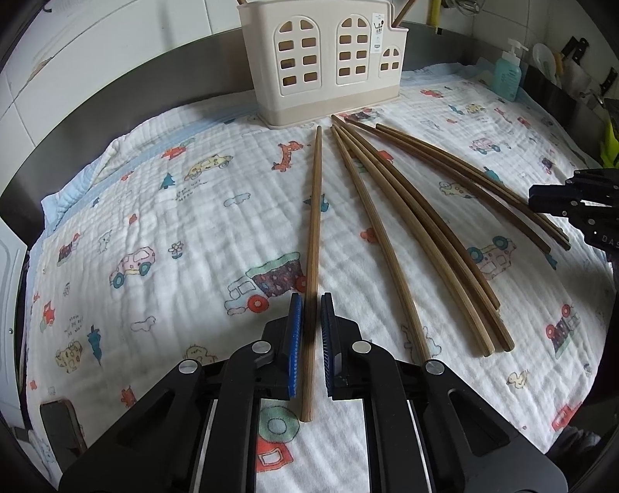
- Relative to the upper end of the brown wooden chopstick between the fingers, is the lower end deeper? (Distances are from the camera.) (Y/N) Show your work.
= Ends: lower (305,422); upper (319,126)
Axis, upper to lower (right, down, forward): (-0.05, 0.86, -0.51)
Result: N
